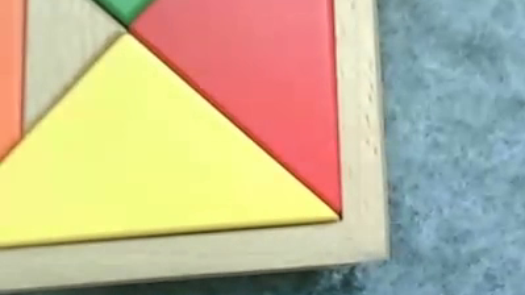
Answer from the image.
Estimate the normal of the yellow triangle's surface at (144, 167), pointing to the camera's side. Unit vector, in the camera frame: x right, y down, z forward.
[-0.31, -0.28, -0.91]
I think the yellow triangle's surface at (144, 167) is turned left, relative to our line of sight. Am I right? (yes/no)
Yes.
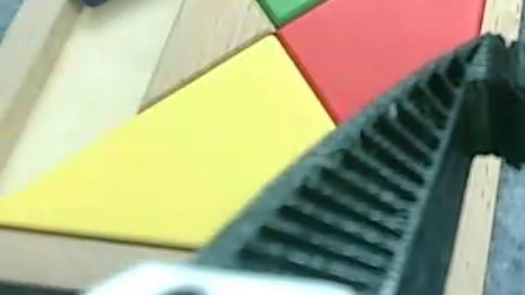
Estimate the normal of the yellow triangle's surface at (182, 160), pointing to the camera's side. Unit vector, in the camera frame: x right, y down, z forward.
[-0.24, -0.31, -0.92]
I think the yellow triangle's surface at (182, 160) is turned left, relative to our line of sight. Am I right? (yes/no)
Yes.
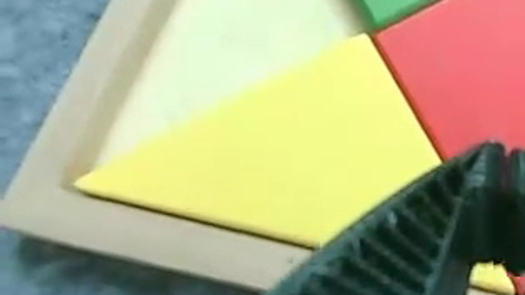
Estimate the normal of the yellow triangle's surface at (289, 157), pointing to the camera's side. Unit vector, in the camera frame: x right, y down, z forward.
[-0.27, -0.31, -0.91]
